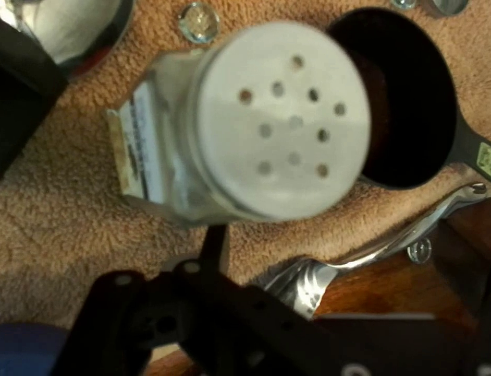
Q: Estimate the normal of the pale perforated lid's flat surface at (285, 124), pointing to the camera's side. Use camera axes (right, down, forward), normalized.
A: x=0.41, y=0.02, z=-0.91
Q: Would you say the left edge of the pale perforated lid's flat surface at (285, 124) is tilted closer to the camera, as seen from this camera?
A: Yep.
